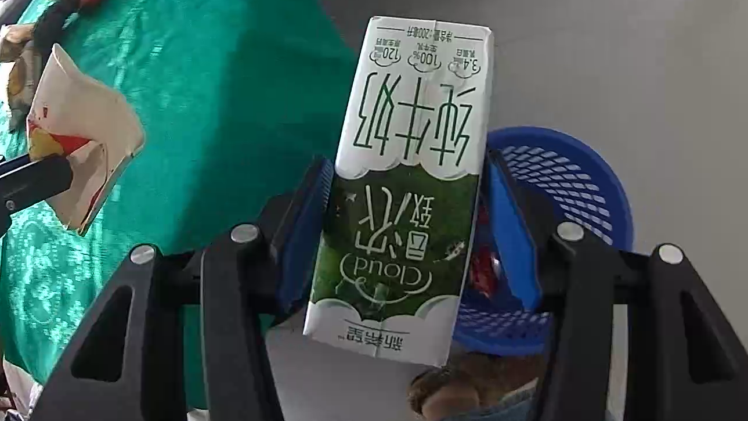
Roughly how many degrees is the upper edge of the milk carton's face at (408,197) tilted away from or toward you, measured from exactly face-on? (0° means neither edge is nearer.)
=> 5 degrees away from me.
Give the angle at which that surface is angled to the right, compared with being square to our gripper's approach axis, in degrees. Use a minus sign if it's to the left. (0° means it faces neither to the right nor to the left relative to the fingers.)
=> -8
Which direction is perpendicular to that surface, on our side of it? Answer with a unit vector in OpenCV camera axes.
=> x=-0.18, y=-0.05, z=-0.98
